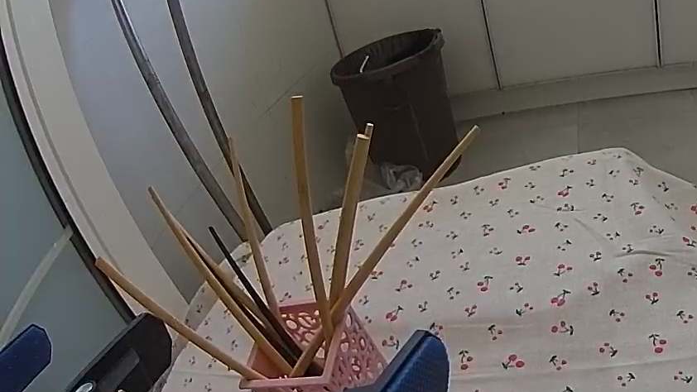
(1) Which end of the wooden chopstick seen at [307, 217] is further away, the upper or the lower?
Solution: lower
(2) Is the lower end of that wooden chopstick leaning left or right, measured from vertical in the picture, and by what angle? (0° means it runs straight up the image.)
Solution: right by 8°
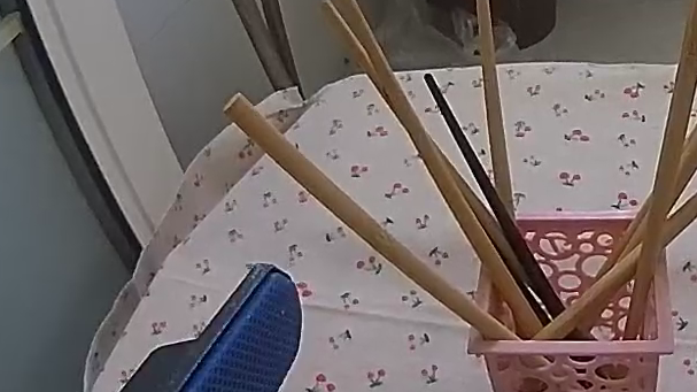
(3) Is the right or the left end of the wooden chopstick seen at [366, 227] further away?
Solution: right
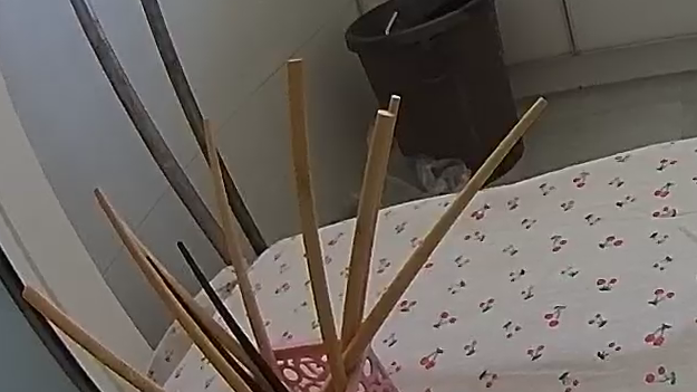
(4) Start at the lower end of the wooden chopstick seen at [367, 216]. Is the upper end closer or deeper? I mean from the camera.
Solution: closer
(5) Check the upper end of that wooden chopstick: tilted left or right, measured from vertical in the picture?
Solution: right
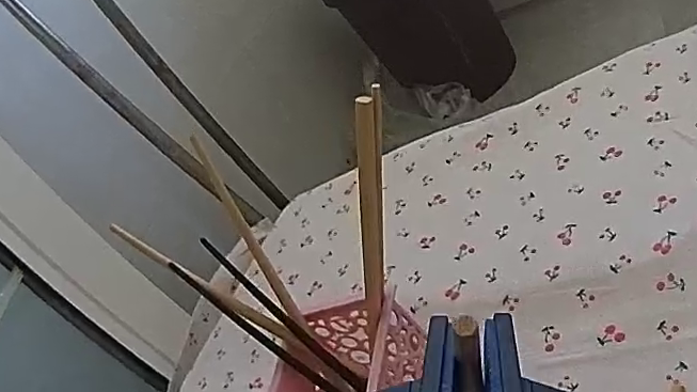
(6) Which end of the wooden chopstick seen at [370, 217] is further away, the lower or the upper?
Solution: lower
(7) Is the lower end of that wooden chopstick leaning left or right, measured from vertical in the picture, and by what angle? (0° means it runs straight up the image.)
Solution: right by 3°
